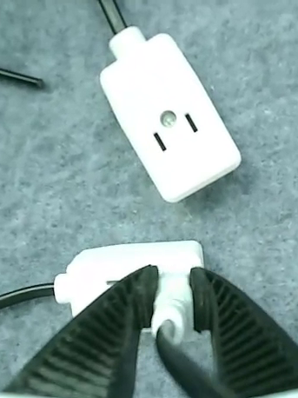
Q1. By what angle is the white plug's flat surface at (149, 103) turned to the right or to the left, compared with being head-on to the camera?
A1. To the left by 11°

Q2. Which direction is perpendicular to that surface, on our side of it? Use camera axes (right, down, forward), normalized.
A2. [-0.20, 0.34, -0.92]

